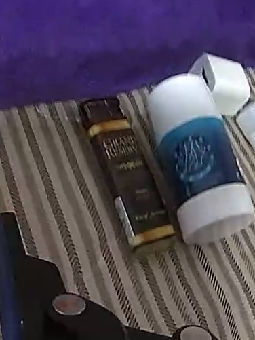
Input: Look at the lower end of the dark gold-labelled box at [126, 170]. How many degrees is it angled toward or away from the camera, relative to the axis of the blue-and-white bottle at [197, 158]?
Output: 4° away from the camera
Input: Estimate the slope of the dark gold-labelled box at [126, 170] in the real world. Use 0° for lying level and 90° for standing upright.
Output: 1°
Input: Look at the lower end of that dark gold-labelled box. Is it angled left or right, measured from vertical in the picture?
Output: right
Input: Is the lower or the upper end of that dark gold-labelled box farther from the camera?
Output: the upper end
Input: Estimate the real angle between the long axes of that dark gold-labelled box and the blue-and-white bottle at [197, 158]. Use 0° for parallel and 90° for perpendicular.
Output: 10°
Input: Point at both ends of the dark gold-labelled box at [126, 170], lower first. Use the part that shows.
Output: [156, 245] and [93, 96]
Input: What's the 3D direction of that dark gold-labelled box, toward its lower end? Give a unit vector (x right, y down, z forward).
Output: [0.38, 0.86, -0.35]
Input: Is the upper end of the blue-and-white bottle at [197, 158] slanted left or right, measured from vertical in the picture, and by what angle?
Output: 18° left
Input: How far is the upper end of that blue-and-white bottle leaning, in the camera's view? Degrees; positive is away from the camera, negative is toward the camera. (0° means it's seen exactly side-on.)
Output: 24
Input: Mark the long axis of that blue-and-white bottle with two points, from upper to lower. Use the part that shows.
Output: [168, 78] and [221, 239]
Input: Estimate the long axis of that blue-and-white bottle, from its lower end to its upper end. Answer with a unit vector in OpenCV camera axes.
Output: [-0.23, -0.88, 0.41]
